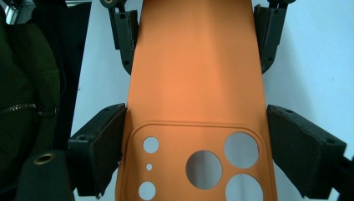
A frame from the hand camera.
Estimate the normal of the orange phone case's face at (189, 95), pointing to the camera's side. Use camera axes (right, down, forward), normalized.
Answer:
x=0.01, y=-0.33, z=-0.94
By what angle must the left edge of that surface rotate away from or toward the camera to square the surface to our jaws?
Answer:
0 deg
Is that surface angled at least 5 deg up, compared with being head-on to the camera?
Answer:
yes
